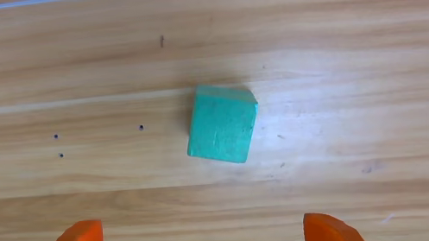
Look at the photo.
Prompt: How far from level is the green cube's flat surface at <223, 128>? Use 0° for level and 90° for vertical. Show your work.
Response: Normal (right, down, forward): (0.02, 0.24, -0.97)
Up: (0.02, 0.25, -0.97)
Result: 1°

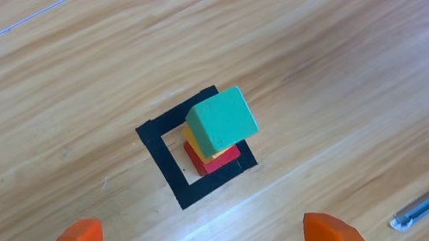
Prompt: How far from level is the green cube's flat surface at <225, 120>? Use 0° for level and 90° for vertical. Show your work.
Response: Normal (right, down, forward): (0.22, -0.21, -0.95)
Up: (0.22, -0.22, -0.95)
Result: 1°

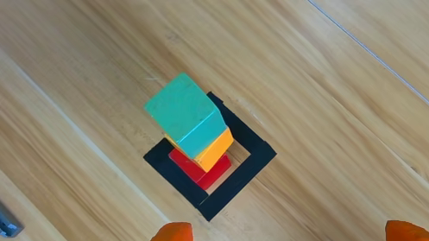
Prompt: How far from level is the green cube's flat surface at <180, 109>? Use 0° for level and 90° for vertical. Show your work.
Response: Normal (right, down, forward): (-0.19, -0.37, -0.91)
Up: (-0.19, -0.37, -0.91)
Result: 0°

